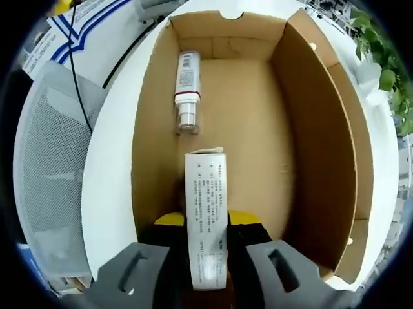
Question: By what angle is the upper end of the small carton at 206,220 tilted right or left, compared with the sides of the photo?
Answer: 1° left

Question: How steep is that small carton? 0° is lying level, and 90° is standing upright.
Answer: 1°

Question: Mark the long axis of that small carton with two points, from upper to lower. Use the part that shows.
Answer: 205,147 and 208,290

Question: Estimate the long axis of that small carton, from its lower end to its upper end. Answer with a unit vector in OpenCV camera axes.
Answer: [-0.02, -0.99, 0.15]

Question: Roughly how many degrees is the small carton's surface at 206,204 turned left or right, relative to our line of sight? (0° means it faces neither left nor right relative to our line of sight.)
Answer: 3° right

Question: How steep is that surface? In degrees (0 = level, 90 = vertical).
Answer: 8°

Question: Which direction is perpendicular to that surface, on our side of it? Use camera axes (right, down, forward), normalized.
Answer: [0.06, -0.13, -0.99]

